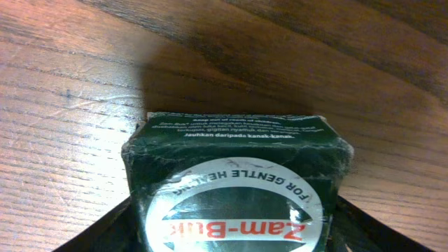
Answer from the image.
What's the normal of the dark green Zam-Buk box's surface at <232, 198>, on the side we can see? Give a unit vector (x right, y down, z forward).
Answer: [0.02, 0.35, -0.94]
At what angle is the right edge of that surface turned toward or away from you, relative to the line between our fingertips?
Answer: away by 1 deg
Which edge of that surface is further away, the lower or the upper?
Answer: lower
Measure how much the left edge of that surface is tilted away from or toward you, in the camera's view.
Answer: toward by 4 deg
